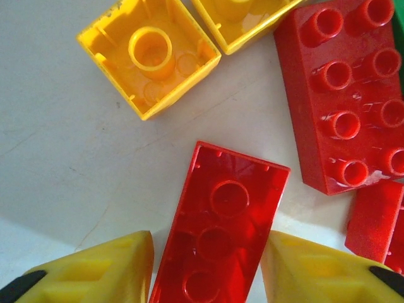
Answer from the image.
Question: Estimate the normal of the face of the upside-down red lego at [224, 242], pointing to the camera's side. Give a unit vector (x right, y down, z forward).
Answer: [0.01, 0.10, -0.99]

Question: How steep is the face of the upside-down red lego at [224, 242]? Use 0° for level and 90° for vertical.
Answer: 1°.

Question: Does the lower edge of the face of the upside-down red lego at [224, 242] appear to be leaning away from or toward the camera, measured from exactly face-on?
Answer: Away from the camera.

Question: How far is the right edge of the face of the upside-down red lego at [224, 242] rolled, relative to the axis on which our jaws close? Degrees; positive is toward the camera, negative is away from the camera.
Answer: -2

